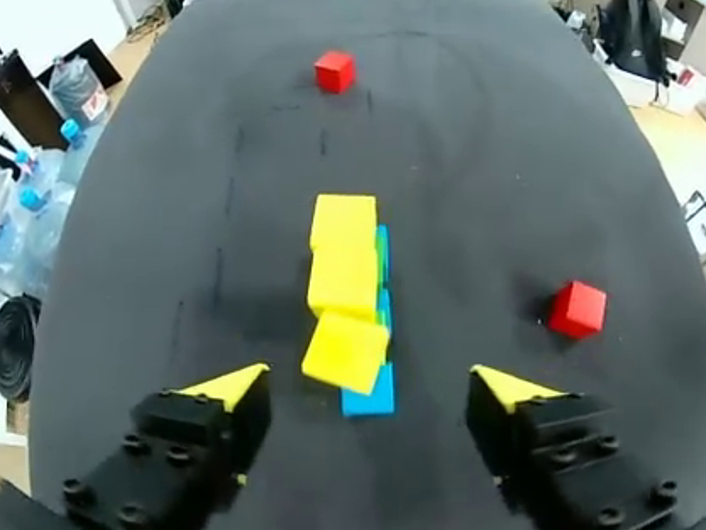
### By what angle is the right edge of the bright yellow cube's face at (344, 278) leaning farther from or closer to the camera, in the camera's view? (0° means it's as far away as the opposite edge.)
closer to the camera by 3°

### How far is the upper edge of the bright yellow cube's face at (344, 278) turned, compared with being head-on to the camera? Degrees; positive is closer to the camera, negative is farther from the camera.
-21

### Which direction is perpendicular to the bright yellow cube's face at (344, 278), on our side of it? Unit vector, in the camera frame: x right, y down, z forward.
x=-0.03, y=-0.39, z=-0.92

